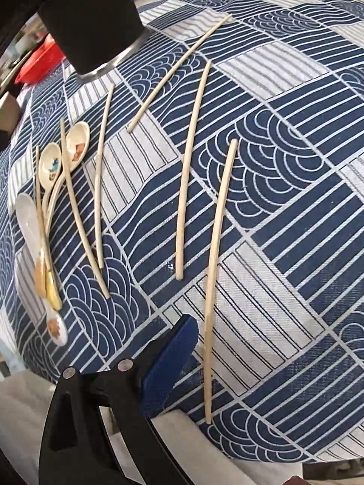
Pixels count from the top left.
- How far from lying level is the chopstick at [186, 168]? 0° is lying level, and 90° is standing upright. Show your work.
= Ends: upper [209, 60]; lower [180, 280]
Axis, lower to upper (right, down, forward): (0.02, -0.99, 0.16)
Up: (-0.36, -0.15, -0.92)
Result: 0 deg
